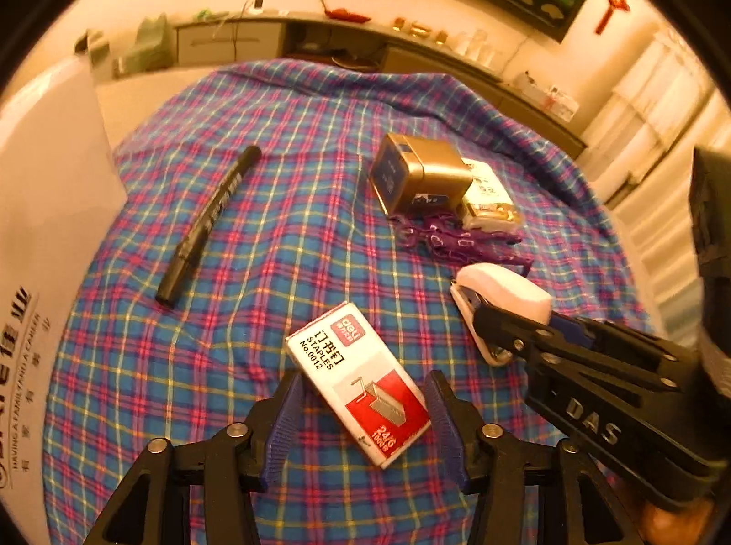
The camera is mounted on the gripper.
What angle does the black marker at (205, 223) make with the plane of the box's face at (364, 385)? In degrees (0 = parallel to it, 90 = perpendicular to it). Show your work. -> Ends: upper (256, 146); lower (164, 306)
Axis, lower to upper (right, down, forward): (0.15, -0.83, 0.54)
Other normal: (0.27, -0.52, -0.81)
Result: 1 degree
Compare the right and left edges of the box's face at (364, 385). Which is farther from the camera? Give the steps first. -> Normal (right, down, forward): (0.27, -0.52, -0.81)
Result: right
